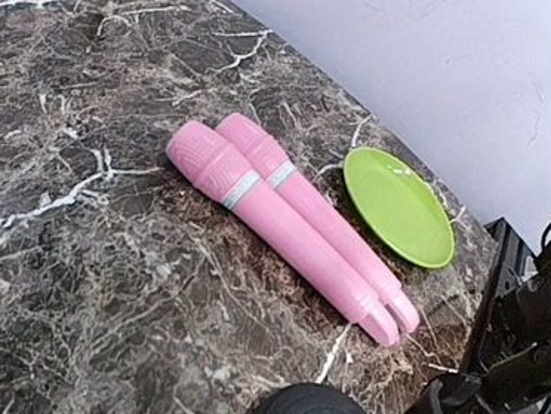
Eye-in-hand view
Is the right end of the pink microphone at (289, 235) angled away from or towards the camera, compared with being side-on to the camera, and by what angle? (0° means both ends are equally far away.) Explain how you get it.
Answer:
Ends: right (396, 343); left (175, 133)
Axis, left to right (right, down, forward): [0.73, 0.68, 0.03]
Result: 5° away
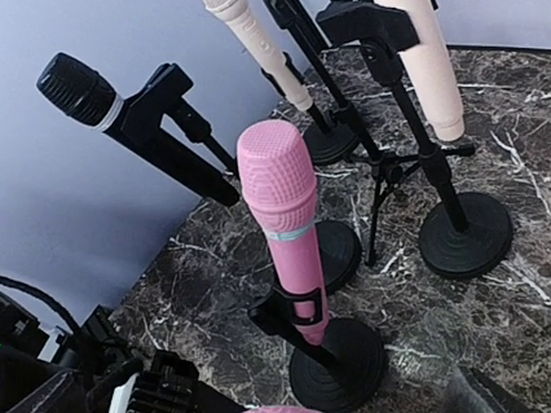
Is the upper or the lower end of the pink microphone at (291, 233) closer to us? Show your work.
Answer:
Ends: lower (319, 345); upper (262, 122)
Axis, upper to lower (right, down, forward): [0.19, 0.69, 0.70]
Result: upper
